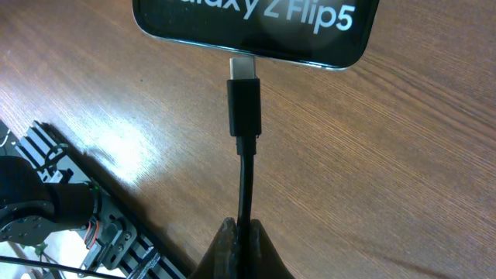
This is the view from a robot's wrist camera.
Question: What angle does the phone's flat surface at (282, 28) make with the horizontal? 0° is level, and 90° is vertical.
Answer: 30 degrees

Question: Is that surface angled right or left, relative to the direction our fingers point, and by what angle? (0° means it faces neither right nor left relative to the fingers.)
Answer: 5 degrees left

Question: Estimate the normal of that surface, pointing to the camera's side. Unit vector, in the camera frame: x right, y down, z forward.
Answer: x=-0.09, y=0.29, z=-0.95

